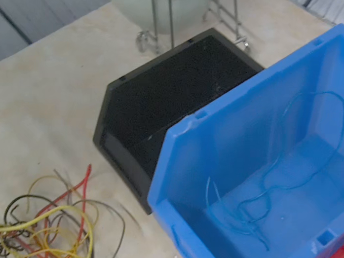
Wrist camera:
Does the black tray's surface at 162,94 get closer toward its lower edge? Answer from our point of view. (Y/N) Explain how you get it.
Normal (right, down, forward): x=0.50, y=0.53, z=-0.69
Result: N
